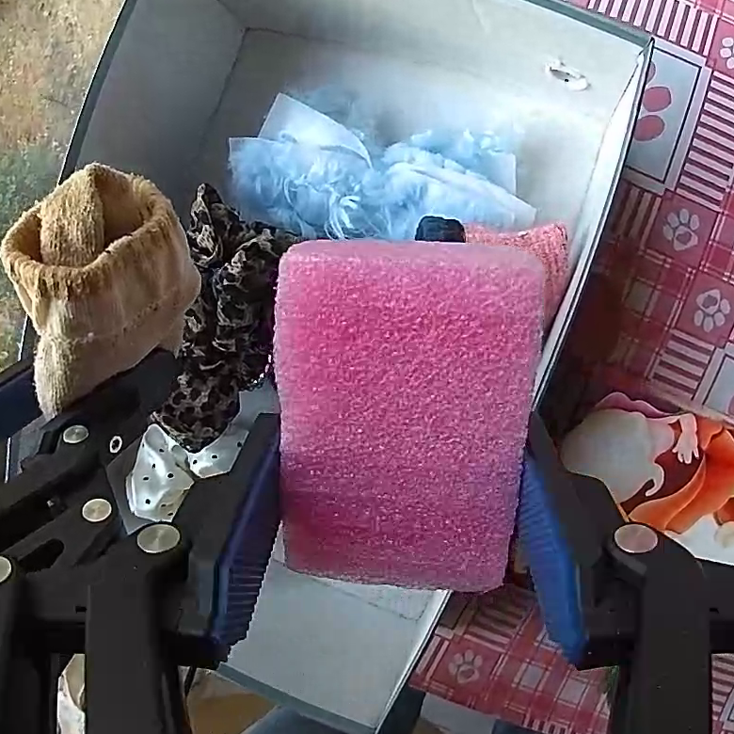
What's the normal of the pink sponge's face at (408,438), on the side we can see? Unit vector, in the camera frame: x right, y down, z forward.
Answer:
[-0.15, 0.29, -0.95]
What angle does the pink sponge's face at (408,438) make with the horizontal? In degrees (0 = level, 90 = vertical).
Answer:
10 deg
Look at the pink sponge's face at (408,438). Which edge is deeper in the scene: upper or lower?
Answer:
lower
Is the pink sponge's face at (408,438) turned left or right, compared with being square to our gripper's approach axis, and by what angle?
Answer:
6 deg left
